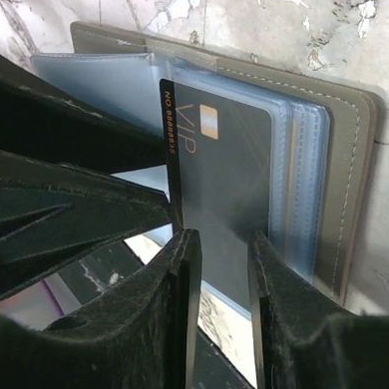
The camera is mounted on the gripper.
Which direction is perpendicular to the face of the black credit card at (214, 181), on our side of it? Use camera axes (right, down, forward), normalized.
[-0.74, 0.38, -0.56]
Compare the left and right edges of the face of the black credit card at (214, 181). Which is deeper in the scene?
left
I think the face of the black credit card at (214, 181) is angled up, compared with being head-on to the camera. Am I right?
no
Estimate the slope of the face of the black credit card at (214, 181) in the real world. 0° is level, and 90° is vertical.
2 degrees
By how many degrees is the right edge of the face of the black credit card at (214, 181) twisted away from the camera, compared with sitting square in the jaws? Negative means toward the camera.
-43
